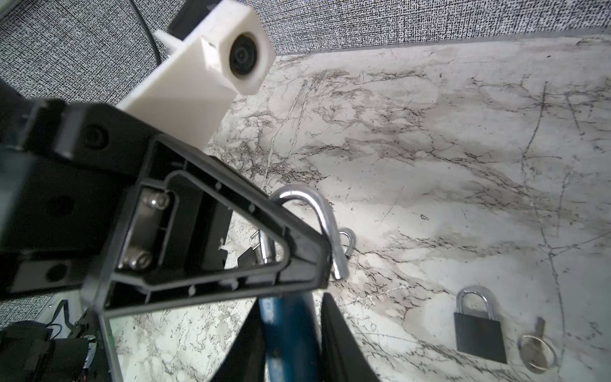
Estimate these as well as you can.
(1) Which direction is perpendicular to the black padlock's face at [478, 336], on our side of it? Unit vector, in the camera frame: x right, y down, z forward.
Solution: x=-0.41, y=-0.52, z=-0.75
